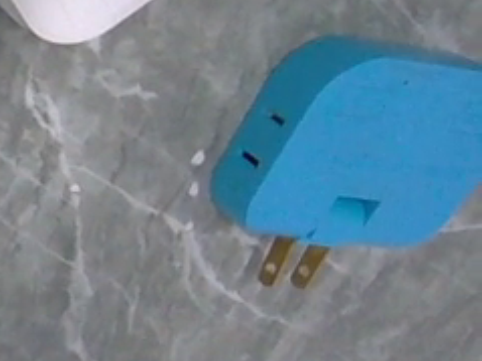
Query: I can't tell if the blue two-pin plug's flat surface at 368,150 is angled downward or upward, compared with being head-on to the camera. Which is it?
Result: down
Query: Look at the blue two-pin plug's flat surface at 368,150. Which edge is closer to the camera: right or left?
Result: left
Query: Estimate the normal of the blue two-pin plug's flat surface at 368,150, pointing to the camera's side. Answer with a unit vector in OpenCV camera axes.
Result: x=0.55, y=0.52, z=-0.66
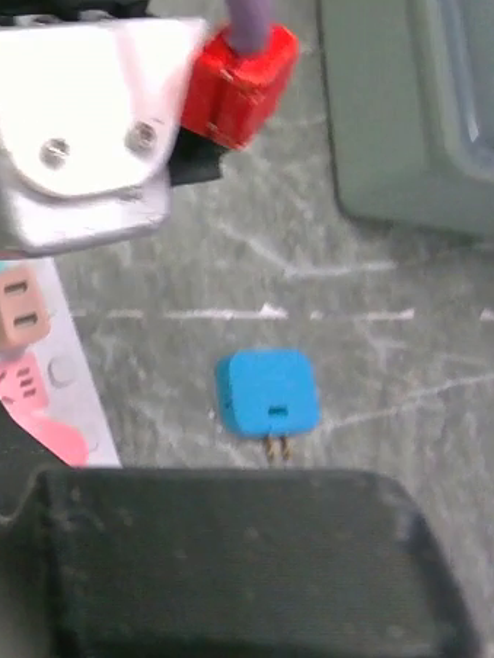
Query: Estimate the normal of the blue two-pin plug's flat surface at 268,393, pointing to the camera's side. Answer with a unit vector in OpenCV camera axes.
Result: x=0.57, y=-0.19, z=-0.80
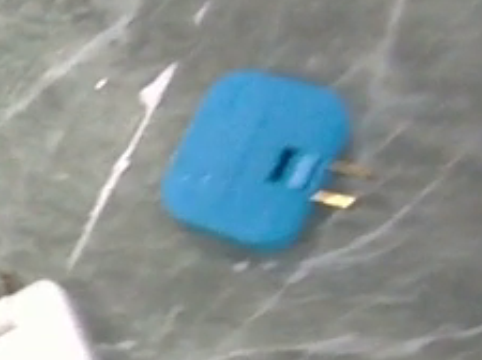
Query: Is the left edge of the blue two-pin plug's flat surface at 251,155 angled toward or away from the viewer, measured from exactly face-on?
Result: away
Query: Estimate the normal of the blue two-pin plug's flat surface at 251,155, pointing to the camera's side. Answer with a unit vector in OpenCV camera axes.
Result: x=-0.21, y=-0.32, z=-0.92
